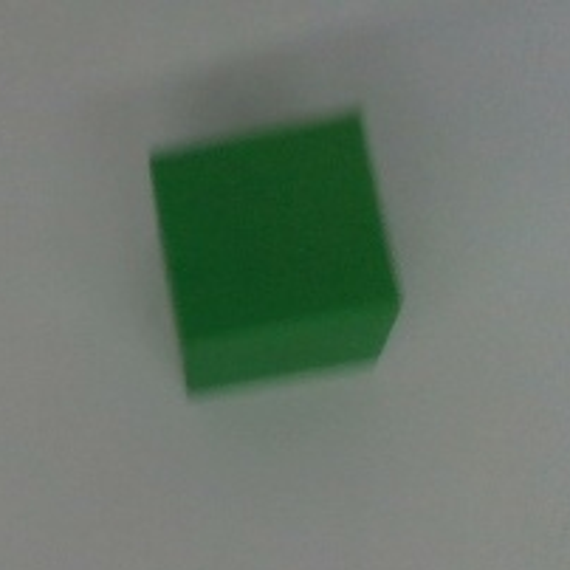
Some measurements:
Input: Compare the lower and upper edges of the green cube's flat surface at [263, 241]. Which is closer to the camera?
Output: Lower
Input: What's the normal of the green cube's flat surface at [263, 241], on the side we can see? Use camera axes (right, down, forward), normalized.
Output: (0.04, -0.31, -0.95)
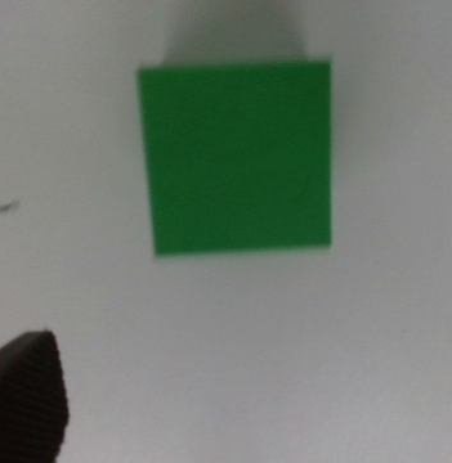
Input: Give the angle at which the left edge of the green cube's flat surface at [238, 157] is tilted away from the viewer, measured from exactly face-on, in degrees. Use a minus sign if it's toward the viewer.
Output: 0
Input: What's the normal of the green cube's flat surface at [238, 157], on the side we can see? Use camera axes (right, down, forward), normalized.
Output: (-0.03, 0.26, -0.97)
